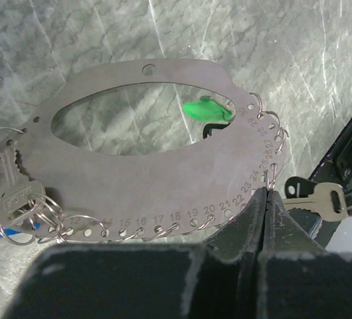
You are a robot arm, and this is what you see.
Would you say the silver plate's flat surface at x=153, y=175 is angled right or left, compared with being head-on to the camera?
Left.

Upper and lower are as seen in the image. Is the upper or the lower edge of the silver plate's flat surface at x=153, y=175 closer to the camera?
Lower.

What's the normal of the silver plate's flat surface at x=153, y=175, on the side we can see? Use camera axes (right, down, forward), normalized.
x=-0.34, y=-0.40, z=-0.85

